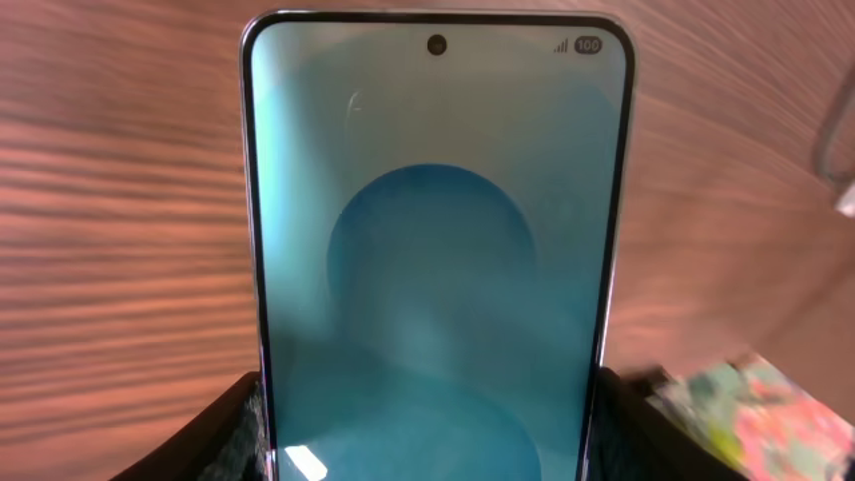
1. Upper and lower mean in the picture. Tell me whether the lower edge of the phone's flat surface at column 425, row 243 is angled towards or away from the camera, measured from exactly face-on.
Away
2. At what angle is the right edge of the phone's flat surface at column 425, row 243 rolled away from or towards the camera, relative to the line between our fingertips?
Away by 1 degree
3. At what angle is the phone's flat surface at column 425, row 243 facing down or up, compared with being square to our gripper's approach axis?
Up by 12 degrees
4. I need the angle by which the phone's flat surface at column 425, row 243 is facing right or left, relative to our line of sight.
Right by 1 degree
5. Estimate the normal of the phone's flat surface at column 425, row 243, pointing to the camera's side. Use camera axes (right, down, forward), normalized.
x=0.02, y=0.24, z=-0.97
